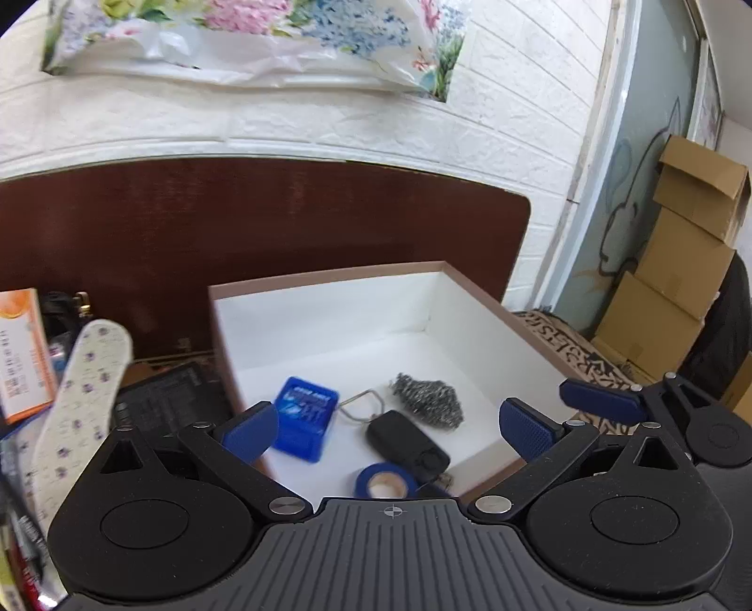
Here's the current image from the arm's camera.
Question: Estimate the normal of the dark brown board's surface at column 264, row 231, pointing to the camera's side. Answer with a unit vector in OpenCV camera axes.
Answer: x=0.49, y=0.49, z=-0.72

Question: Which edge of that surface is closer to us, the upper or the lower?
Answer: upper

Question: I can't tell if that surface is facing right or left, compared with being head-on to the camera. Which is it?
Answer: right

